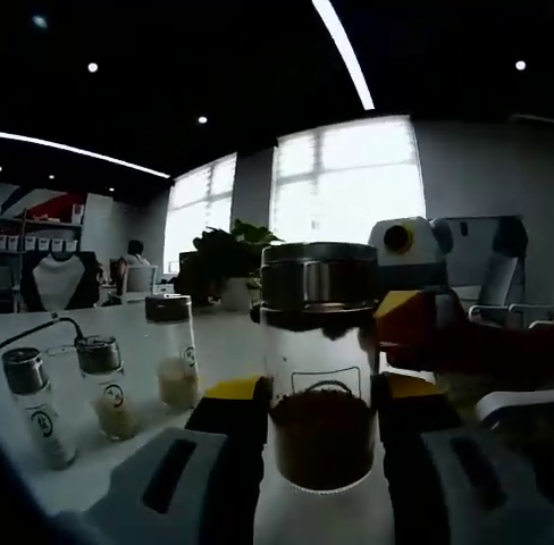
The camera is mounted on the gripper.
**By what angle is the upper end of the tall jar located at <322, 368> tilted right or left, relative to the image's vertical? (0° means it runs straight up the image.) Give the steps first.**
Ends: upper <317, 243>; lower <329, 491>
Result: 3° left

